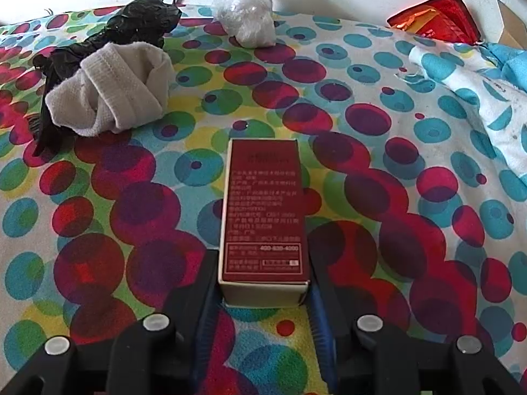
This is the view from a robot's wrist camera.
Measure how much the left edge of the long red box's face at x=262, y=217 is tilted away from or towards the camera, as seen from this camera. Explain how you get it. Normal (right, down, forward): [-0.01, -0.58, -0.82]
Result: 1 deg away.
